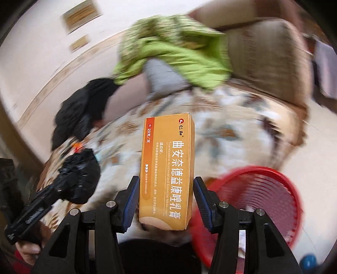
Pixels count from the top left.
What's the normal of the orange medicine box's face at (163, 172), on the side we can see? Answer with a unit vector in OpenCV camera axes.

x=-0.32, y=-0.23, z=-0.92

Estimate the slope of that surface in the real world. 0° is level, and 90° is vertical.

36 degrees

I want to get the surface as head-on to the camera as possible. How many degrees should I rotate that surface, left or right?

turn it right by 21 degrees

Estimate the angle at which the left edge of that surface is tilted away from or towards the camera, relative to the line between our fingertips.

away from the camera by 20 degrees

